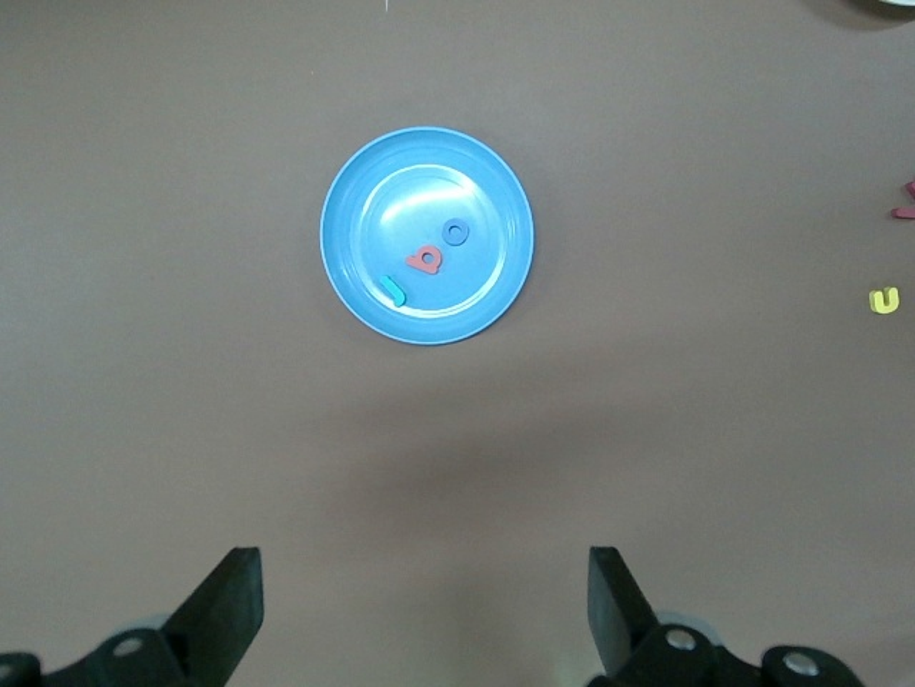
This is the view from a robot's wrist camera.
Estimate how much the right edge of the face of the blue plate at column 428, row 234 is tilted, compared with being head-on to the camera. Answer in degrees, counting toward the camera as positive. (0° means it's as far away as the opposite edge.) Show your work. Normal (right, down, forward): (0.00, 0.16, -0.99)
Result: 3
